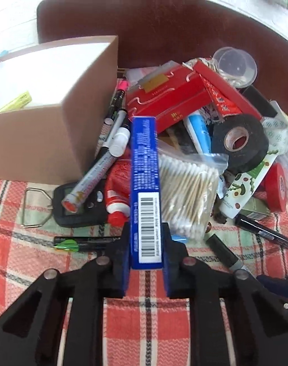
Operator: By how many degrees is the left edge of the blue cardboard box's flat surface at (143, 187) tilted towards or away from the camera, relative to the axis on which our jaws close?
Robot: 7° towards
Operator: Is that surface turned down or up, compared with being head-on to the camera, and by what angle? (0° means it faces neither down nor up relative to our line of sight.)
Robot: 18° up
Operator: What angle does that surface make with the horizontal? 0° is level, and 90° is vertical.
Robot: 14°
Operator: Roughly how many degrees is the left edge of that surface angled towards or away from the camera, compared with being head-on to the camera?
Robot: 7° towards
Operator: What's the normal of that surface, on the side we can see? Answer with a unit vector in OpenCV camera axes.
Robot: x=0.12, y=-0.33, z=-0.93
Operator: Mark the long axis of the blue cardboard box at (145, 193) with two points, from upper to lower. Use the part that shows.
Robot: (143, 116) and (147, 269)
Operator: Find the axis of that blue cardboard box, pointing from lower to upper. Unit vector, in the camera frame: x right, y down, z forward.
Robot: x=-0.02, y=-0.94, z=0.34
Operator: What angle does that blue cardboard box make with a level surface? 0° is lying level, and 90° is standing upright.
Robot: 14°
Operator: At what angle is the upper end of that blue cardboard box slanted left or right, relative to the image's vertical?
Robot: 1° left
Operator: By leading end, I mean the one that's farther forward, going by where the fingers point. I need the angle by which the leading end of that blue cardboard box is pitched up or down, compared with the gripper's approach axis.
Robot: 55° up
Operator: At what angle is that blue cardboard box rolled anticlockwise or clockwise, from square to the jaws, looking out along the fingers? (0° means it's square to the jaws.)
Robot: 2° anticlockwise
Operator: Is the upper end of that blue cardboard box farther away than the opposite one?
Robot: yes
